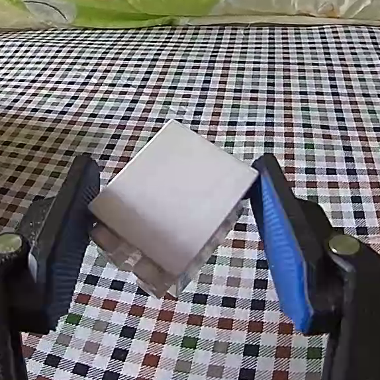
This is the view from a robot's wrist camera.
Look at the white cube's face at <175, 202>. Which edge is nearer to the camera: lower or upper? The lower edge
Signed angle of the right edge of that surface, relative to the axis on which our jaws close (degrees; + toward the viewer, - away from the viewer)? 2
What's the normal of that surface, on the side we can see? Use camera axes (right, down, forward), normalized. (0.01, -0.38, -0.92)
